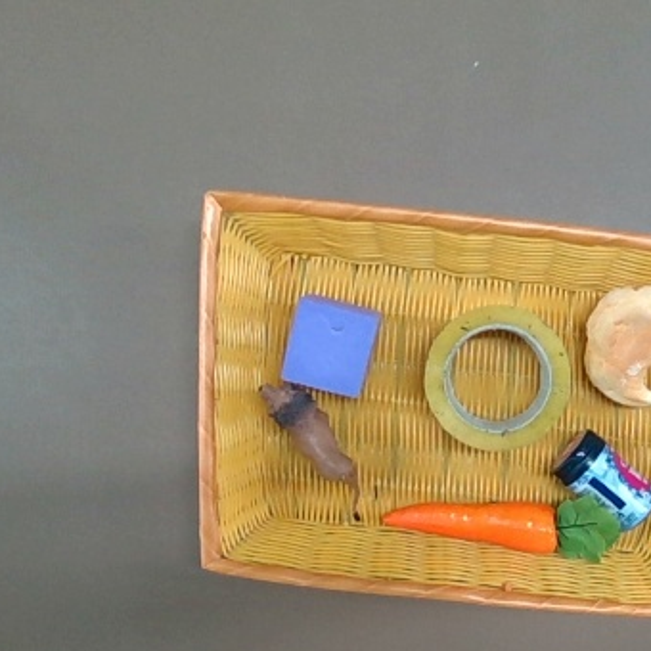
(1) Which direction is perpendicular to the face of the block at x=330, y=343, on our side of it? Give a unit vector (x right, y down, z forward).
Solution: [-0.11, 0.01, -0.99]
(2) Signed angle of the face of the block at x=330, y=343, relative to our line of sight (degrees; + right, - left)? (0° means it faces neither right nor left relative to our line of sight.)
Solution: -6
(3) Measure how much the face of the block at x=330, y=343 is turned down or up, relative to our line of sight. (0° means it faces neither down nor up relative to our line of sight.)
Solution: 2 degrees down
